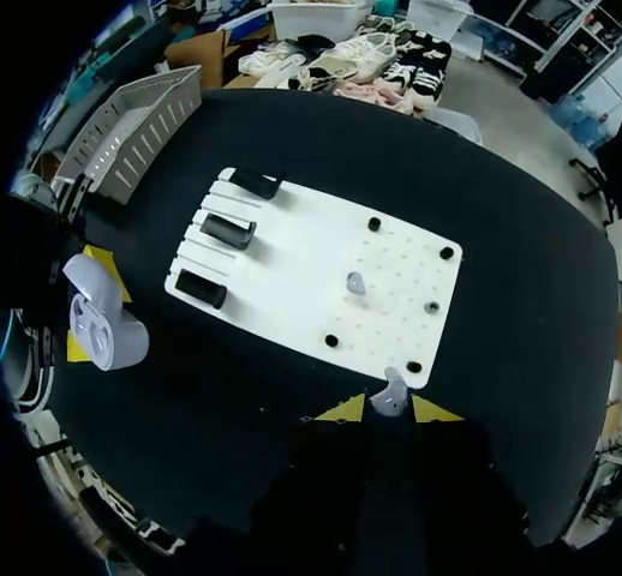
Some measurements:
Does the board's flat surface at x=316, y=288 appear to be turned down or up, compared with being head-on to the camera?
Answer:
Up
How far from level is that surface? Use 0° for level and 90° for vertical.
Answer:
0°
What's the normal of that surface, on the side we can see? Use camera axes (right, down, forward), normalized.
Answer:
x=-0.10, y=-0.19, z=-0.98
